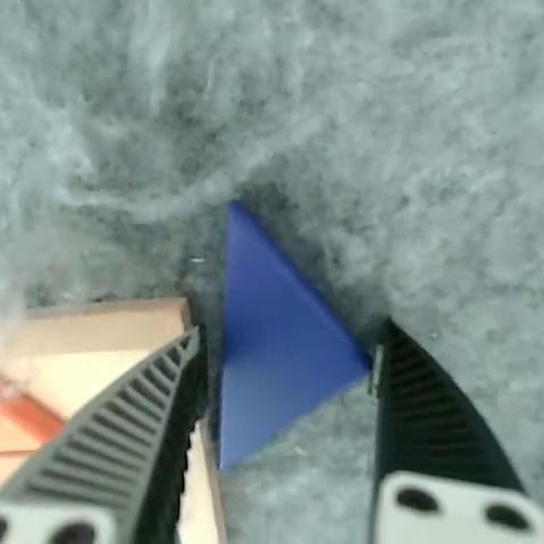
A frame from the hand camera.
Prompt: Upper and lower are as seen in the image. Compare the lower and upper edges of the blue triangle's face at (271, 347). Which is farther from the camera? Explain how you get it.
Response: Normal (right, down, forward): x=-0.06, y=0.32, z=-0.94
Result: the lower edge

